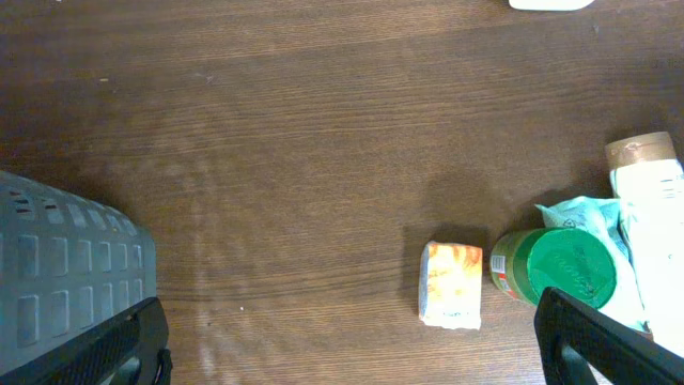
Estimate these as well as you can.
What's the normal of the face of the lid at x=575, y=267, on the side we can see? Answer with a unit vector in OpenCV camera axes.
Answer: x=-0.08, y=-0.15, z=-0.99
